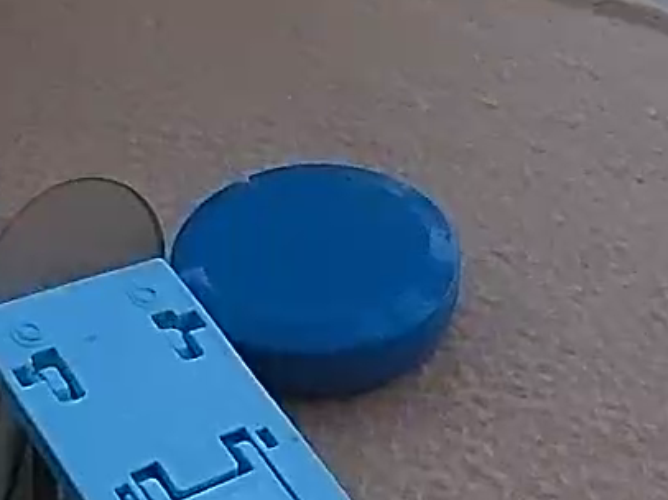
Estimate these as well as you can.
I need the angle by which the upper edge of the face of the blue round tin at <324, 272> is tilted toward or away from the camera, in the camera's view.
away from the camera by 44°
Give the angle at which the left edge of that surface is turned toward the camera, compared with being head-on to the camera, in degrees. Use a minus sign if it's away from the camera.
0
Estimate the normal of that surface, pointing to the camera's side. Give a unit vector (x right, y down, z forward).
x=0.01, y=-0.71, z=-0.70
